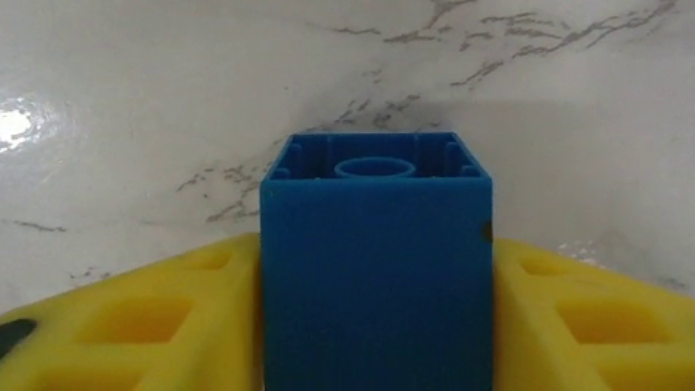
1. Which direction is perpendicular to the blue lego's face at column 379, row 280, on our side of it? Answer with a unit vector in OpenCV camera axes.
[-0.04, 0.25, -0.97]
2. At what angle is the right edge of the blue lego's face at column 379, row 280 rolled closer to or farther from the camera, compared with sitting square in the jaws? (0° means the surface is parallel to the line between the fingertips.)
farther by 1 degree
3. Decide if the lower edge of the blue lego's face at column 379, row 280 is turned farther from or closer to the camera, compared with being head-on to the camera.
farther
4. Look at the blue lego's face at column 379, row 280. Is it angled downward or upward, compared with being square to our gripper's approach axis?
up
